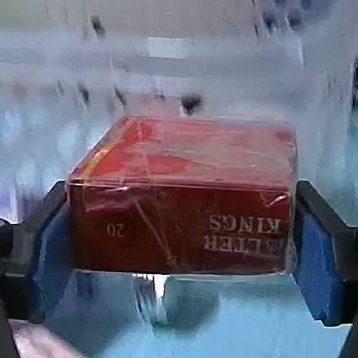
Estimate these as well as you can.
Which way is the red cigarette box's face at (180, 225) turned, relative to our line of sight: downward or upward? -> Down
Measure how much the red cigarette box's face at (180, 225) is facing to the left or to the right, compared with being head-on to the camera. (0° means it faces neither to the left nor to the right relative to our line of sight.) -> 4 degrees left
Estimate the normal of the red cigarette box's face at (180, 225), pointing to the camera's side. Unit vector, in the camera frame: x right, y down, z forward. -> x=-0.06, y=0.22, z=-0.97
